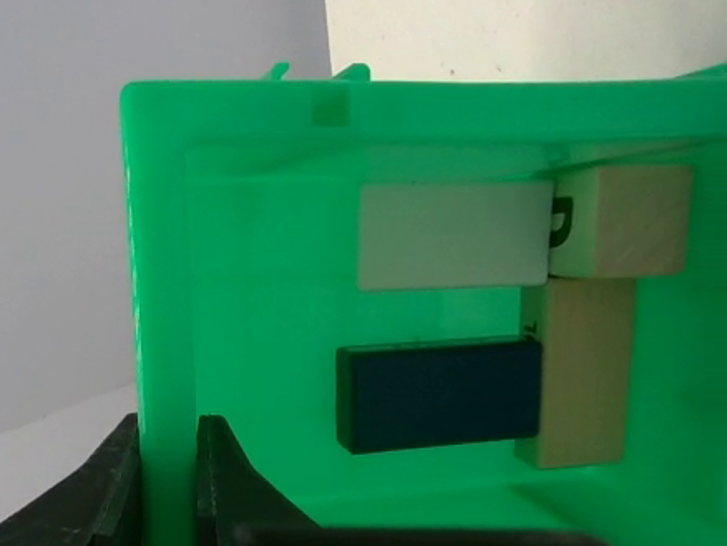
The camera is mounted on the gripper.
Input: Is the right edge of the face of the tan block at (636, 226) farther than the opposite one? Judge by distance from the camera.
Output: Yes.
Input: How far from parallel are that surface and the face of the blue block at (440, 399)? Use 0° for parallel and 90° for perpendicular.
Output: 6 degrees.
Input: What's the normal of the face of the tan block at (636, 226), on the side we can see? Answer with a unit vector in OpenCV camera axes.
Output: (0.25, 0.15, -0.95)
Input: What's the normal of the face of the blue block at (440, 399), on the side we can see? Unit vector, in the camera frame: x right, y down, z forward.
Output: (0.25, 0.06, -0.97)
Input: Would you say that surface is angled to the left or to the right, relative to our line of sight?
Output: Right.
